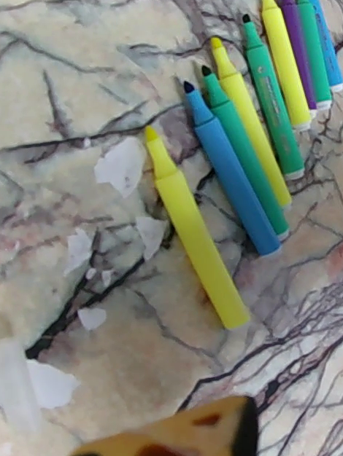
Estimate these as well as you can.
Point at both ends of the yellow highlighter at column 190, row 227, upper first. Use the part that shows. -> column 147, row 126 and column 238, row 326
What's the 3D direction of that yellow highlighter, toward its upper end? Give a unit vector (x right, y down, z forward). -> x=-0.41, y=-0.87, z=-0.27
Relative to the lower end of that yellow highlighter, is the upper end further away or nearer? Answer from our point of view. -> Nearer
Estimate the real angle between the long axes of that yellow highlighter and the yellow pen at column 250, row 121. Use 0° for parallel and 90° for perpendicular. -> 4 degrees
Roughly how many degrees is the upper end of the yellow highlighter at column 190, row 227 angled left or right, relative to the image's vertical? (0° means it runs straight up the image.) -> 25 degrees left
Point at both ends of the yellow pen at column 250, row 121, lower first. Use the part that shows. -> column 288, row 205 and column 212, row 37
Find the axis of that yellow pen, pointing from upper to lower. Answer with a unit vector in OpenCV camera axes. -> x=0.46, y=0.84, z=0.27
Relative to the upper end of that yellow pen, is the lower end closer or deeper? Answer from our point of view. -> Deeper
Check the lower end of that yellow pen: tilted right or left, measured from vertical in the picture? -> Right
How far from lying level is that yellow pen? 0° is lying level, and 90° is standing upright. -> 3 degrees
